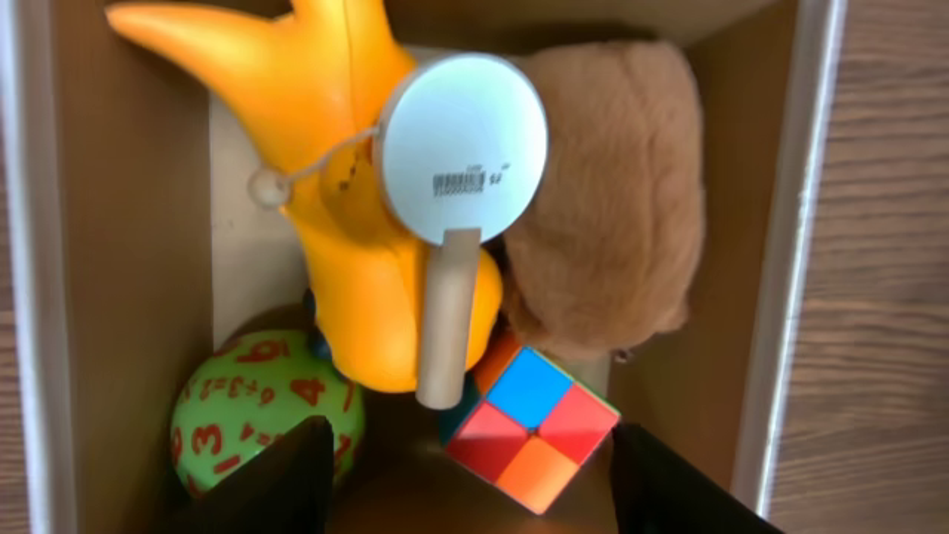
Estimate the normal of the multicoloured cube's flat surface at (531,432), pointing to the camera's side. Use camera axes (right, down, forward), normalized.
x=0.12, y=0.16, z=-0.98
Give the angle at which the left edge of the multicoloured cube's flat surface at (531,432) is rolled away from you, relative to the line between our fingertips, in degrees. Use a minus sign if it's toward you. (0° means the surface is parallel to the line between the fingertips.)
-7
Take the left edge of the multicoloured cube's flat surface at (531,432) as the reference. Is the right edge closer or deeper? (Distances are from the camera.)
Deeper
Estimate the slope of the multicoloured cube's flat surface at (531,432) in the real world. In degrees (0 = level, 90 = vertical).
2 degrees
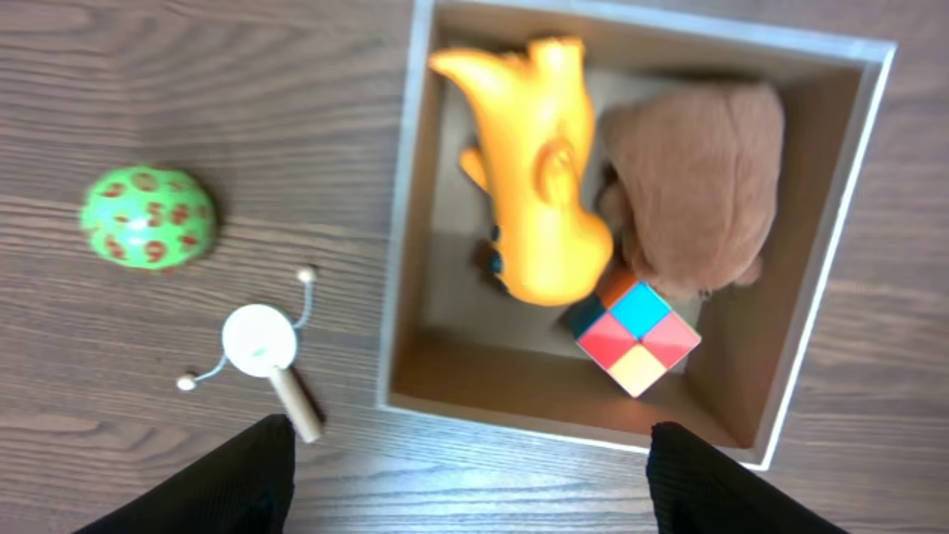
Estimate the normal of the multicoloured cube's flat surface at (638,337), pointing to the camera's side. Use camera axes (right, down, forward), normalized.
x=-0.09, y=0.22, z=-0.97
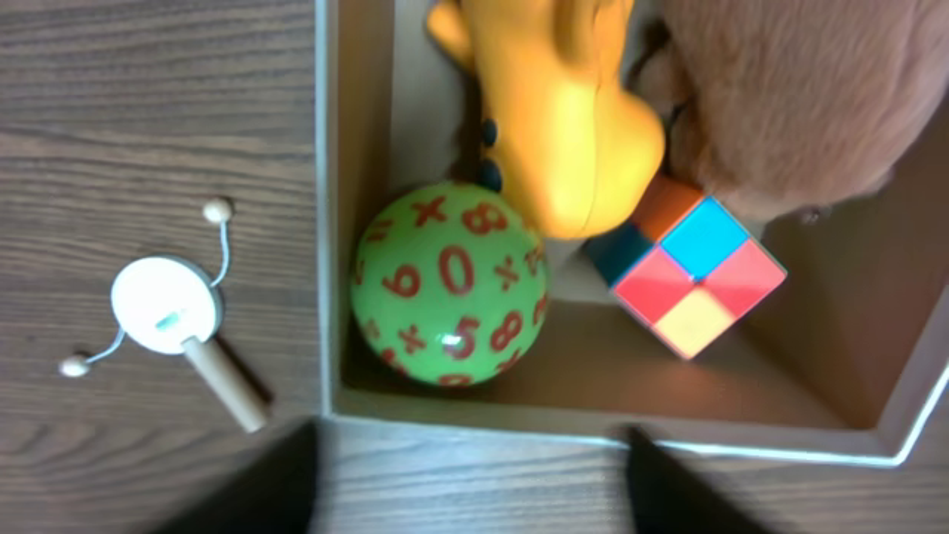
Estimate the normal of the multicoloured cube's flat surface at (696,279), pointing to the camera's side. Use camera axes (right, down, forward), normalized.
x=-0.03, y=0.38, z=-0.93
